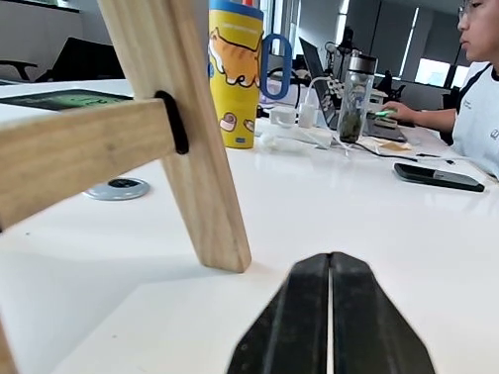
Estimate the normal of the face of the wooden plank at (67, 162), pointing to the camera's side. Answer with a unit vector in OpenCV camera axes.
x=0.91, y=0.03, z=-0.42
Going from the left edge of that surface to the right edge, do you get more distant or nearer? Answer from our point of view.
More distant.
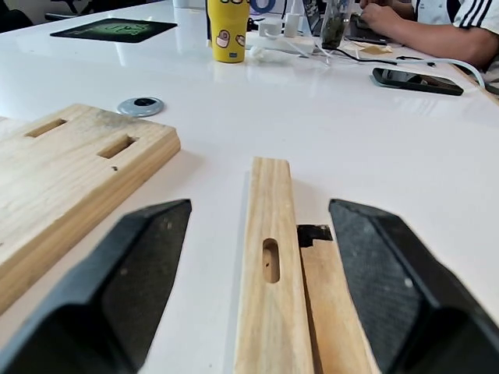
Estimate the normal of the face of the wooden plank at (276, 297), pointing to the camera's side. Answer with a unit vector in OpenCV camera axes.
x=0.04, y=-0.74, z=-0.67
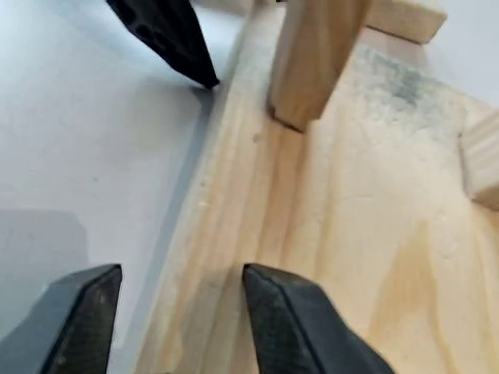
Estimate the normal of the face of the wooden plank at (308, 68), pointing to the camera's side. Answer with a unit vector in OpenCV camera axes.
x=-0.10, y=0.68, z=-0.73
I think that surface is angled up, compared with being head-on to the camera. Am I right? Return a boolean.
False
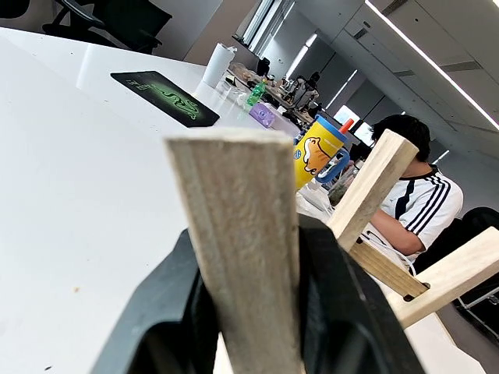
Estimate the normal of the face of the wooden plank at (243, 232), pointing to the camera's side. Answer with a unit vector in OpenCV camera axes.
x=-0.04, y=0.27, z=-0.96
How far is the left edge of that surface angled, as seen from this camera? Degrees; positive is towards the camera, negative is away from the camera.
-4
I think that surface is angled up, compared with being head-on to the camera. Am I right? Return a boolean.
False
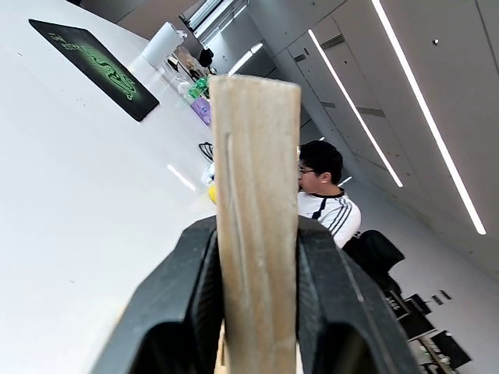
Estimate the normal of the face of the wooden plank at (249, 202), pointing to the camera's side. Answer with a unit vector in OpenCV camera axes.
x=-0.01, y=0.07, z=-1.00
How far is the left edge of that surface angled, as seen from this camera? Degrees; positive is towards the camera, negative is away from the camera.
0
